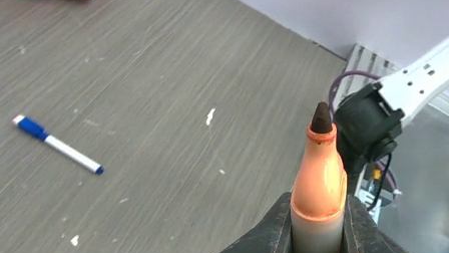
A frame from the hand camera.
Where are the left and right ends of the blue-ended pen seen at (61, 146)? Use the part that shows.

(15, 117) and (102, 172)

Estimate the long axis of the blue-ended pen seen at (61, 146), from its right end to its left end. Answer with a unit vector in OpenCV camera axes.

x=-0.82, y=-0.56, z=0.11

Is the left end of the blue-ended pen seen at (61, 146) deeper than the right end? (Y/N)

Y

